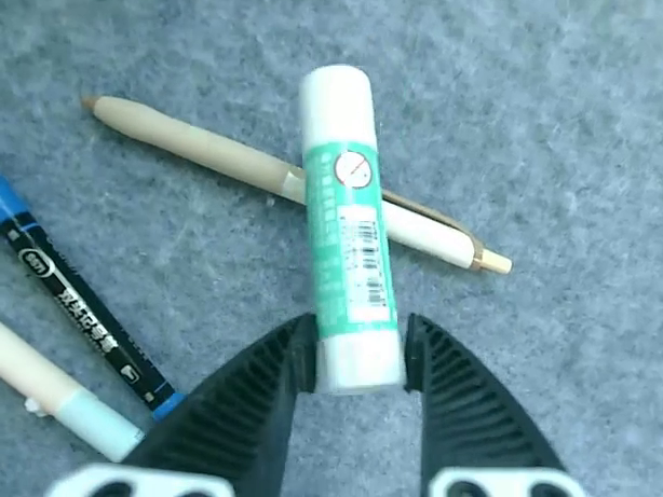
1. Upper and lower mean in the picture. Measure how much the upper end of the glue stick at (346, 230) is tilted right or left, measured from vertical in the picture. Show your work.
Ends: upper (330, 65); lower (363, 392)
Result: 6° left.
